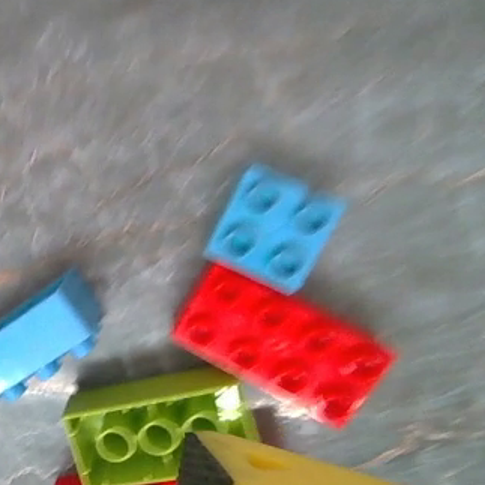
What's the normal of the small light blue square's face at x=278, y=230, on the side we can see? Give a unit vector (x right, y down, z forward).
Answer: [0.10, 0.14, -0.99]
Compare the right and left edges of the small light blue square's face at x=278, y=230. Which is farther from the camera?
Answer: right
